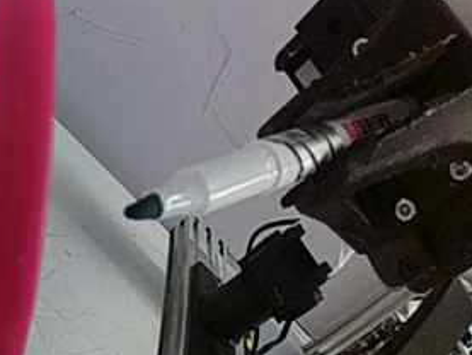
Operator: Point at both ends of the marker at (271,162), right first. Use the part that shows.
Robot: (415,100) and (126,217)
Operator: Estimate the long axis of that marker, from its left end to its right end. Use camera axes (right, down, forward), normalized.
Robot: x=0.57, y=-0.21, z=0.79
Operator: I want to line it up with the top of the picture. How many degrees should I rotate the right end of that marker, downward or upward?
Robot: Turn it 22° downward
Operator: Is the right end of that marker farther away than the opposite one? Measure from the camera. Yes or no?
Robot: Yes
